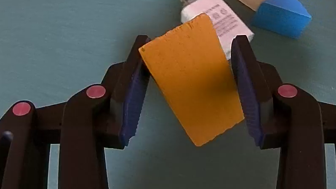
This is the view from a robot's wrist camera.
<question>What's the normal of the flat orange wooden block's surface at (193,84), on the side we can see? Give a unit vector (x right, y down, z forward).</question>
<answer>(0.21, 0.52, -0.83)</answer>
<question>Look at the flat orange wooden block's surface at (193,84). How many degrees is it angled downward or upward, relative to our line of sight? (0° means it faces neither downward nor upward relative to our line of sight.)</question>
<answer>30 degrees downward</answer>
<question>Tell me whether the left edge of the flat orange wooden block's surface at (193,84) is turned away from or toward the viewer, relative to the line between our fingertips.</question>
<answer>toward the viewer</answer>
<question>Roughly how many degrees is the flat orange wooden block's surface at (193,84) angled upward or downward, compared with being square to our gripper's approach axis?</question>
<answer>10 degrees upward</answer>
